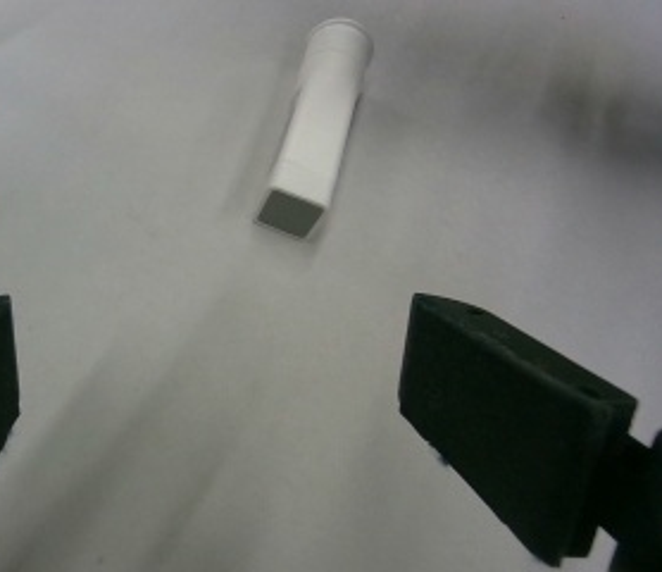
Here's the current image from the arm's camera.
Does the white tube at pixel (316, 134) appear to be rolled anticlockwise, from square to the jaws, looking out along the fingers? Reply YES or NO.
NO

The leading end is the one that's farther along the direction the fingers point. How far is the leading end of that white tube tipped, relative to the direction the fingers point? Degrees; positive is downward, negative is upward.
-43

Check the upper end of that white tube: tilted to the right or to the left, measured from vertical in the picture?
Right.

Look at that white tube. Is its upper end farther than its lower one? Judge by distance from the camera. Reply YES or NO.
YES

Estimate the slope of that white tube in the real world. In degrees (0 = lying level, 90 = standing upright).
3 degrees.

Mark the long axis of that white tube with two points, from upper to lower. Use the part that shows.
(350, 20) and (286, 234)

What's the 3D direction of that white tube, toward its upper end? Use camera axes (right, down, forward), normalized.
[0.18, -0.82, 0.55]

